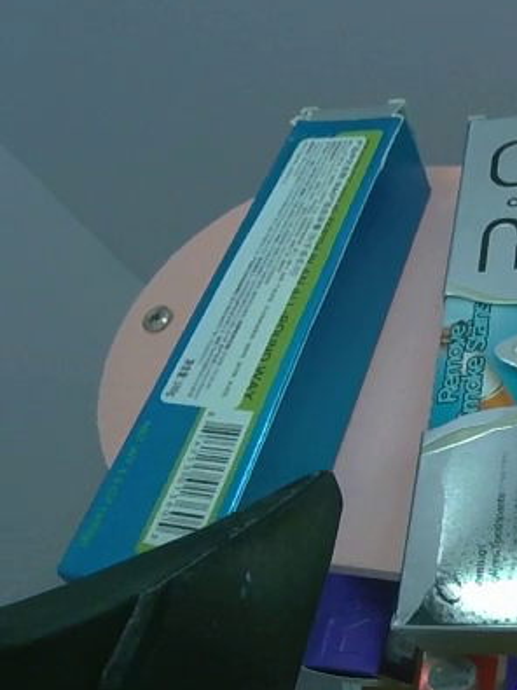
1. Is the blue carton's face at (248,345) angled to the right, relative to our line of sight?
nope
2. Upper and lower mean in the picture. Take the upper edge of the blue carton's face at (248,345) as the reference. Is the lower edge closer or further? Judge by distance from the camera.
closer
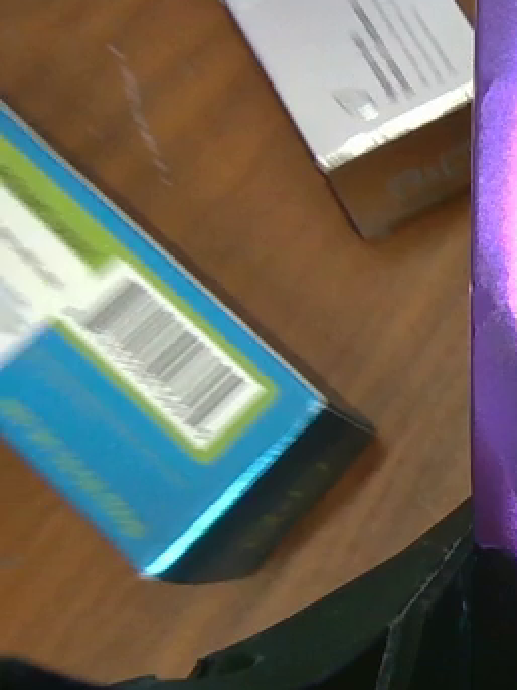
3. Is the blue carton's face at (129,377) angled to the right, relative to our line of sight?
nope
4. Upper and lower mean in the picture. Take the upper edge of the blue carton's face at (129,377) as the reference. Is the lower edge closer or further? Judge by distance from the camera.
closer
